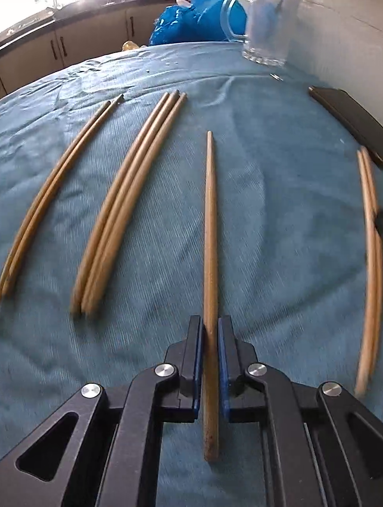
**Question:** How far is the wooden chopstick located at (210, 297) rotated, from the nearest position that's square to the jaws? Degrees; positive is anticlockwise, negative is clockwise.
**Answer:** 0

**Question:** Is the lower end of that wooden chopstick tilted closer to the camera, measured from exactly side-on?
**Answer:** yes

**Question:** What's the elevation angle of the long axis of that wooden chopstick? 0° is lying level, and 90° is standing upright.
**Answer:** 1°

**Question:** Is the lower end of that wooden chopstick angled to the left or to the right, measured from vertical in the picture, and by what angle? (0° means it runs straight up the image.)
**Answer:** 0°

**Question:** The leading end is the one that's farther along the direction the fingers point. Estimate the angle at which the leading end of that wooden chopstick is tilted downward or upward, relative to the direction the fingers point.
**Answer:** 50° up

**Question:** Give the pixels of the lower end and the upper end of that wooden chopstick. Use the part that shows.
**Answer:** (211, 461) and (210, 131)

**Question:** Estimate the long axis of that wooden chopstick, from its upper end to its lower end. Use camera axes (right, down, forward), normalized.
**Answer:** (-0.03, 0.90, -0.44)

